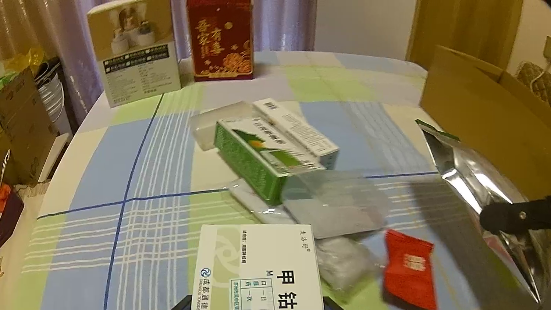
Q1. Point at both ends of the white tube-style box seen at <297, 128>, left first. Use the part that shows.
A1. <256, 100> and <337, 159>

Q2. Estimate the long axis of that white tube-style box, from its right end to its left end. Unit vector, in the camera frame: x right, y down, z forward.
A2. (-0.57, -0.52, 0.63)

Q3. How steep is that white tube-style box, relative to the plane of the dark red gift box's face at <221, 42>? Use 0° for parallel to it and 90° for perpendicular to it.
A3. 56 deg

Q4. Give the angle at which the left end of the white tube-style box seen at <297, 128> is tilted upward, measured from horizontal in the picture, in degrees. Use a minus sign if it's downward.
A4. 36

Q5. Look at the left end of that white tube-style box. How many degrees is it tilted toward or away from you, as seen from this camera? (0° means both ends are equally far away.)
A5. away by 41 deg

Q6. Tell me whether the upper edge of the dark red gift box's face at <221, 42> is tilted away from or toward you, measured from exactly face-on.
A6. toward

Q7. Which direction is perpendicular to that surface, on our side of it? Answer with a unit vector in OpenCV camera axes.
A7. (0.02, 0.61, -0.79)

